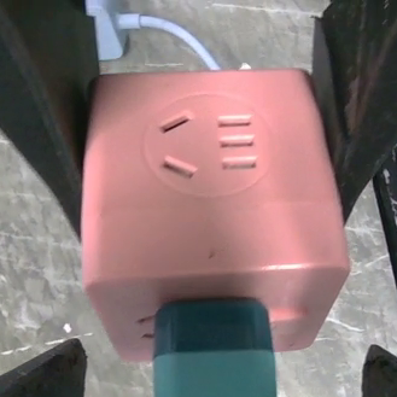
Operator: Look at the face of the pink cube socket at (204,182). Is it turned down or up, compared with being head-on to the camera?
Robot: up
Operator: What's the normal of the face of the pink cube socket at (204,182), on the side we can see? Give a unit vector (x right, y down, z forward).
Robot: x=-0.04, y=-0.53, z=-0.85
